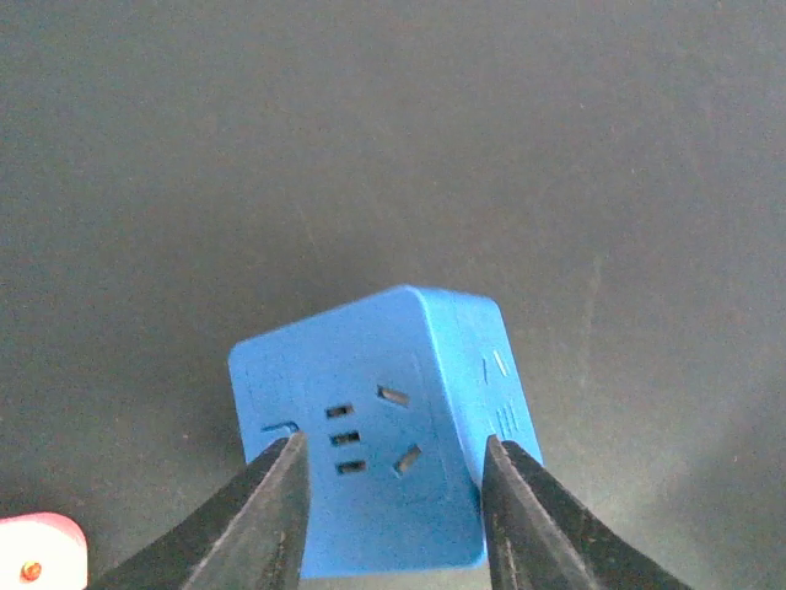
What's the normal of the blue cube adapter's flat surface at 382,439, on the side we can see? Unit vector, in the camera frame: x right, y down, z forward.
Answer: (-0.29, -0.09, -0.95)
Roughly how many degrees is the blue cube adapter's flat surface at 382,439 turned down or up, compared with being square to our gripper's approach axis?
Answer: Up by 30 deg
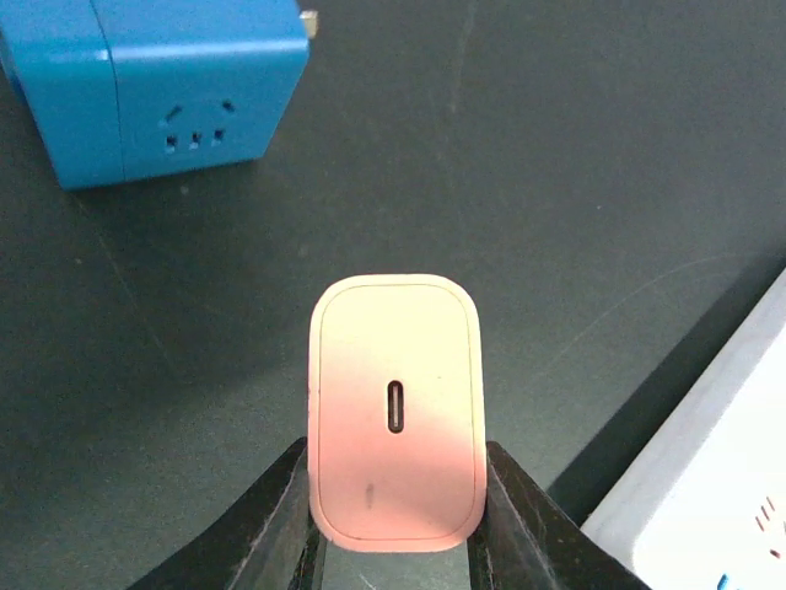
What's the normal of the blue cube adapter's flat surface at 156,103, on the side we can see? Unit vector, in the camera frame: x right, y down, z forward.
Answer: (0.37, 0.93, -0.05)
